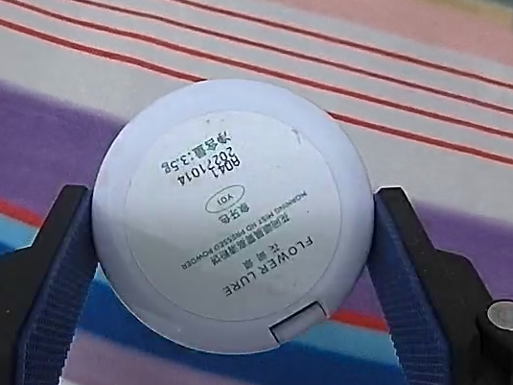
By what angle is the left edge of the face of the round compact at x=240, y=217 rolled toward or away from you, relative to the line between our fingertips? Toward me by 2°
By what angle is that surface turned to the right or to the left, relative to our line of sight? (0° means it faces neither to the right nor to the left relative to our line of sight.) To the right by 4°
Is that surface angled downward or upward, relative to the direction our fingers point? Upward
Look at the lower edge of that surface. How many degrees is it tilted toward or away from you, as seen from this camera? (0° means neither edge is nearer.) Toward me by 6°
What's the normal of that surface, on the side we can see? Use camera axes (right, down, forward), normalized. x=0.09, y=-0.15, z=-0.98
